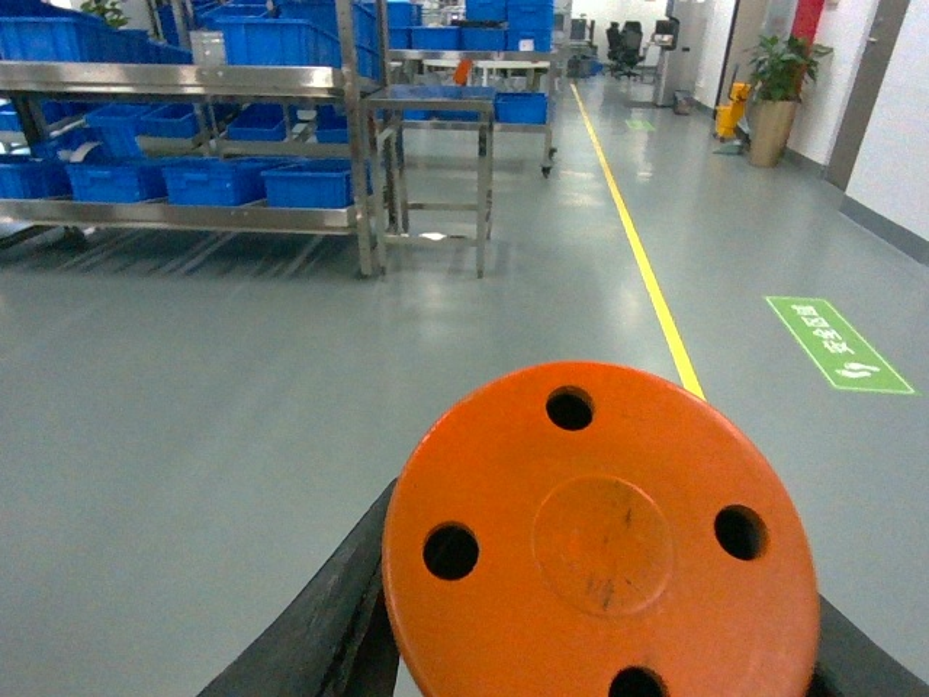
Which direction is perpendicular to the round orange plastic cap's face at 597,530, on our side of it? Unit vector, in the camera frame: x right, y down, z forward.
x=-0.07, y=-0.24, z=-0.97

